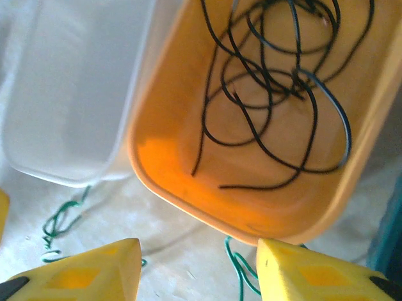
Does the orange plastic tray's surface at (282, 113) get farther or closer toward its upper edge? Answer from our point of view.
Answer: farther
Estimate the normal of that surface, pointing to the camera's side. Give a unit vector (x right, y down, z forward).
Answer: [-0.36, -0.16, -0.92]
